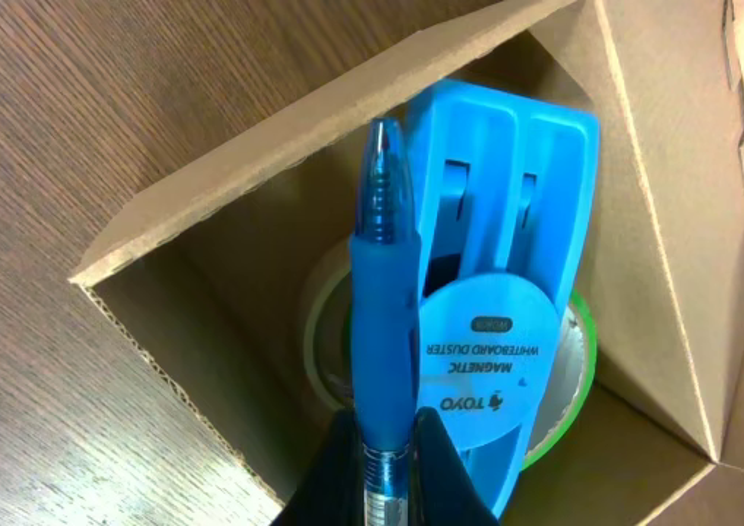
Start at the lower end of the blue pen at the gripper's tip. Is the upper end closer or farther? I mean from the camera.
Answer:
Closer
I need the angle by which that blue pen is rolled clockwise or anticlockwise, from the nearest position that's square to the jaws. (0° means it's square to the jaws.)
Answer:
Anticlockwise by 1°
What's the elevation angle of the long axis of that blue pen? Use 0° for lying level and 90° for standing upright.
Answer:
1°
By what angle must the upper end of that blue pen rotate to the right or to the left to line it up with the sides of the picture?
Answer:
0°
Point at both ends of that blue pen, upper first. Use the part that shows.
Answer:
(x=385, y=119) and (x=387, y=525)
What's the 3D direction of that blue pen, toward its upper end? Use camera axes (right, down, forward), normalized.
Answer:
(-0.01, -0.95, -0.32)
